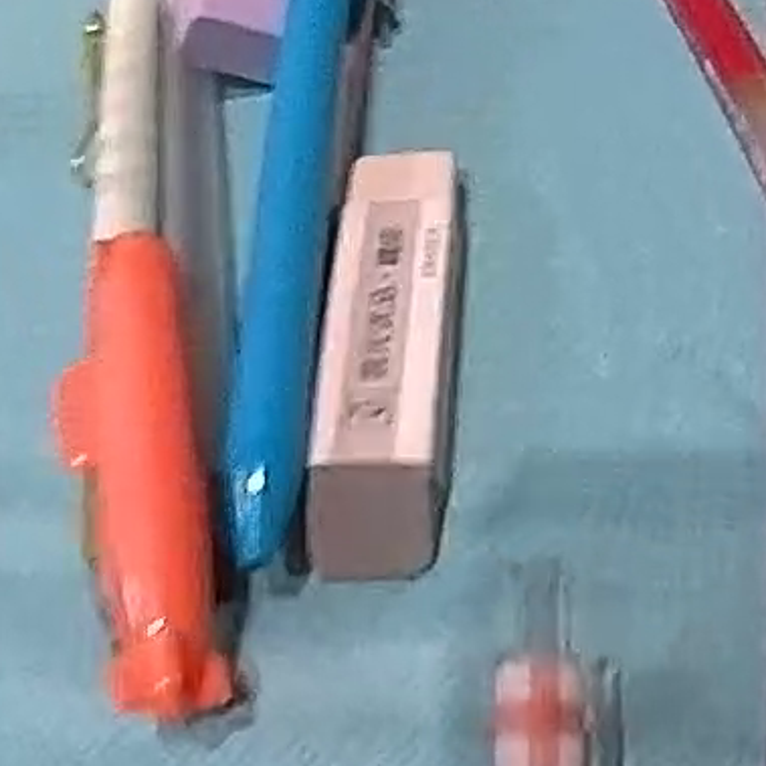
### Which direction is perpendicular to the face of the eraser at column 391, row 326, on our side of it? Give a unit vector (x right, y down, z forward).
x=-0.17, y=-0.58, z=-0.79

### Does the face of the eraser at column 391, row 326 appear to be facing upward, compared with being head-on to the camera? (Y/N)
Y

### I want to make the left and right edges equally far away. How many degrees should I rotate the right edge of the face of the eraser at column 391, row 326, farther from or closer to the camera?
Turn it farther from the camera by 12°

